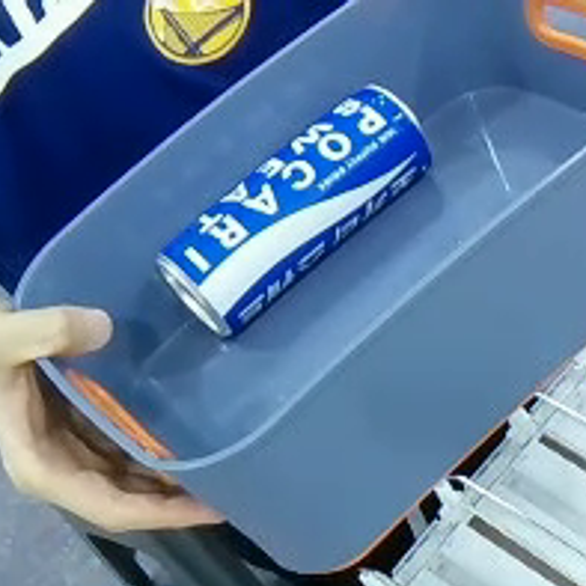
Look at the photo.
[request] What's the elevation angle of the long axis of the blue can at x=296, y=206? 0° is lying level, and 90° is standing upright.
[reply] 2°
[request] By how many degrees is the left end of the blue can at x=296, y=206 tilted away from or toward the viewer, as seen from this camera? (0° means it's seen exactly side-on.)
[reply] 13° toward the viewer
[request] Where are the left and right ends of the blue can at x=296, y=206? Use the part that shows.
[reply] x=188, y=306 and x=409, y=110
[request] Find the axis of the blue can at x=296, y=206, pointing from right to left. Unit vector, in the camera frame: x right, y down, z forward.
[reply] (-0.72, 0.68, -0.16)
